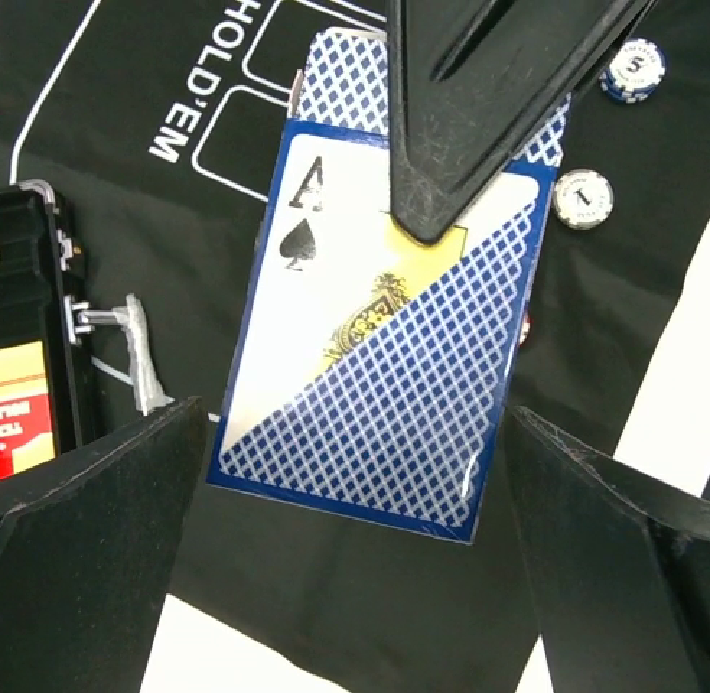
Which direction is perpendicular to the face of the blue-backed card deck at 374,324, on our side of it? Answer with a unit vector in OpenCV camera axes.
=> x=-0.11, y=-0.07, z=-0.99
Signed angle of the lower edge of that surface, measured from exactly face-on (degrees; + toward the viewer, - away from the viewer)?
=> 6
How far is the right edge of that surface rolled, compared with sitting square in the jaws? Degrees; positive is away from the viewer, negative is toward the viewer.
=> -4
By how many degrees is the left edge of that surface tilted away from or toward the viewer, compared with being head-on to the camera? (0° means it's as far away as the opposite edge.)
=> away by 4 deg
